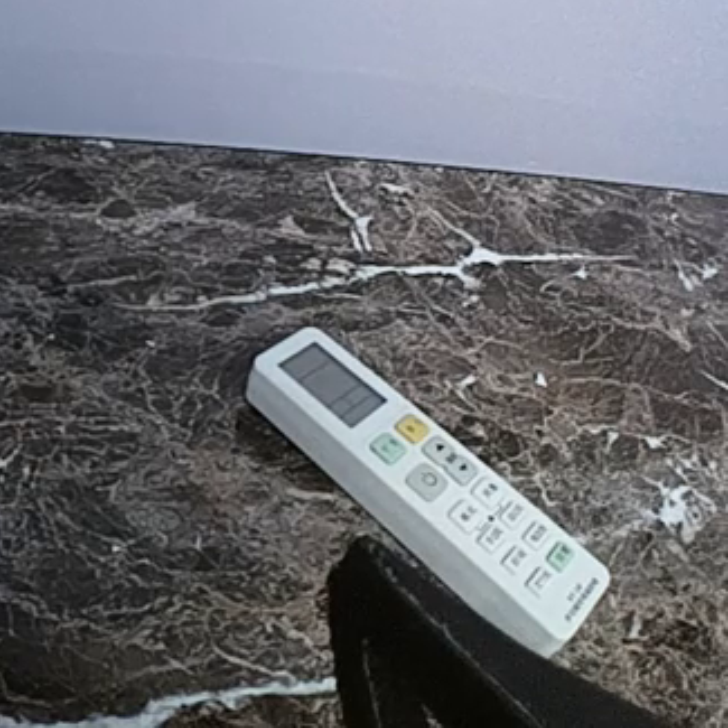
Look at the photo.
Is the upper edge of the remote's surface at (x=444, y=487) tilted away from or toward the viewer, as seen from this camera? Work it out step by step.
Normal (right, down, forward): x=0.24, y=-0.68, z=-0.69
Result: away
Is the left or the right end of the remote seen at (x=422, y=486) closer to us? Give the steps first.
Ends: left (x=267, y=346); right (x=576, y=630)
Axis, right to left (right, down, forward): x=-0.73, y=-0.59, z=0.34
Result: right
